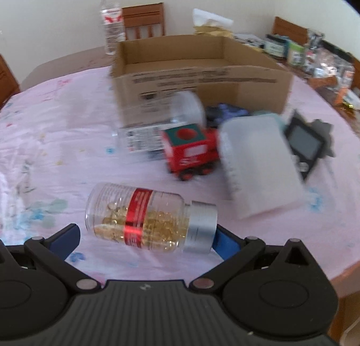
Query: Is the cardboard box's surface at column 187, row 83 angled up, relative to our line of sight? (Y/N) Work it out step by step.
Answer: Normal (right, down, forward): [0.22, 0.74, -0.63]
Result: N
